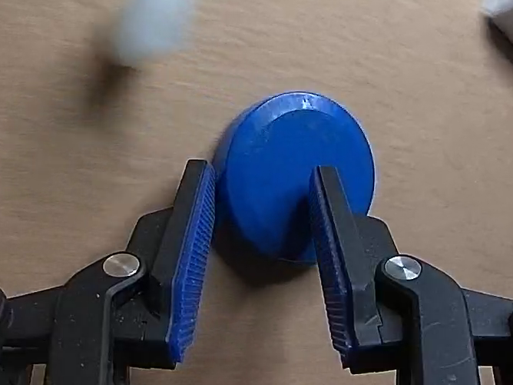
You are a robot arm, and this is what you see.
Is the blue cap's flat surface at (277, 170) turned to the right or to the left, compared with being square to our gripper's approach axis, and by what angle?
17° right
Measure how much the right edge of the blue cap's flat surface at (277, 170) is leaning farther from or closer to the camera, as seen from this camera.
18° farther
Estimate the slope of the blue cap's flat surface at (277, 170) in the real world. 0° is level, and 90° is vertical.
11°
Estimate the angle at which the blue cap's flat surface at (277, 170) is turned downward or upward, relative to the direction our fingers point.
31° up
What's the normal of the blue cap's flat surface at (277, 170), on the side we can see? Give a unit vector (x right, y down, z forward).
(0.27, 0.02, -0.96)
